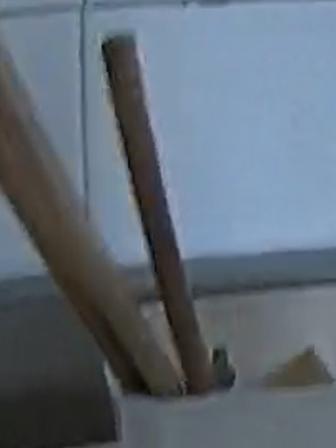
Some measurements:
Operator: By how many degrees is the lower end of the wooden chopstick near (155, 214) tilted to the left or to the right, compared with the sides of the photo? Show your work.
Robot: Ends: lower (202, 394); upper (115, 34)
Result: 14° right
